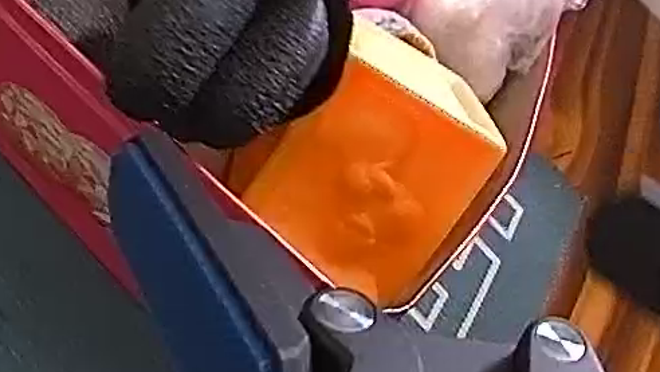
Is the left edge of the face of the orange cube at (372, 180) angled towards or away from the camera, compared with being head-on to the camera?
Towards the camera.

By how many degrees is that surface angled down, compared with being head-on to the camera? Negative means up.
24

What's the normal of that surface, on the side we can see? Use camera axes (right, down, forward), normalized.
(0.09, 0.40, -0.91)

